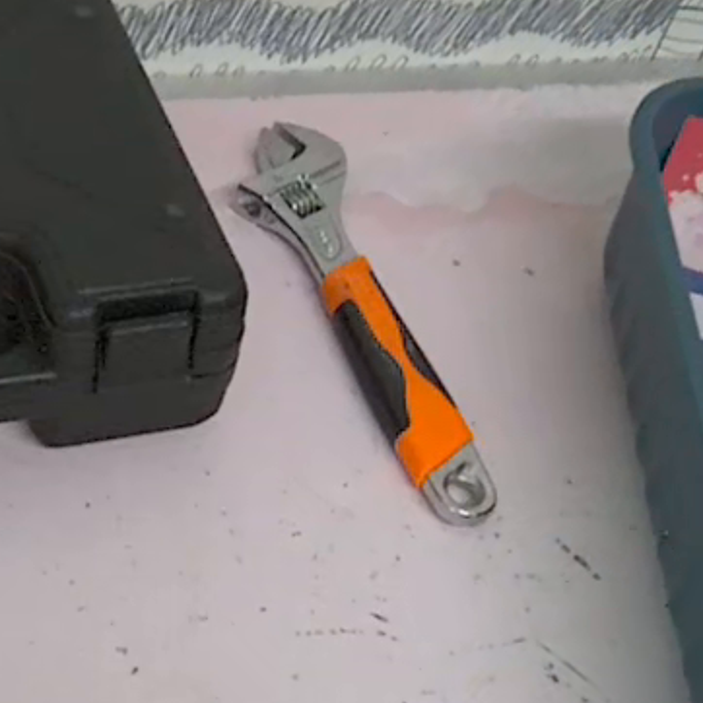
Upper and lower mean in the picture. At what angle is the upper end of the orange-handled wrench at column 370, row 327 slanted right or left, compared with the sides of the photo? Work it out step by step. Ends: upper column 263, row 129; lower column 475, row 523
Result: 28° left
